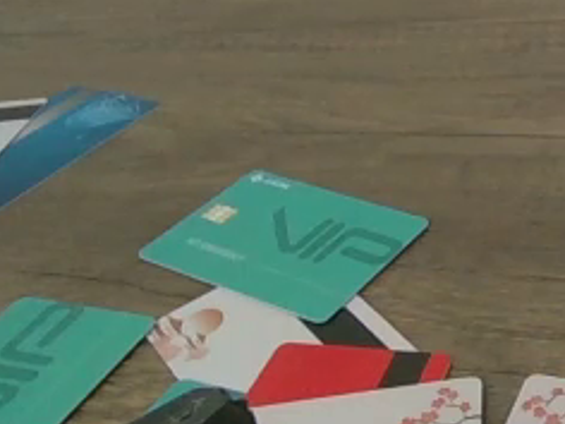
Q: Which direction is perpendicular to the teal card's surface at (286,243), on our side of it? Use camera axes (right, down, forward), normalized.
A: x=-0.27, y=-0.79, z=-0.55
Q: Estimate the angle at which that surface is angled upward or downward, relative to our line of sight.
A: Upward by 53°.
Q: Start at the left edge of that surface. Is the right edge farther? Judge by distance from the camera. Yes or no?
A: No.
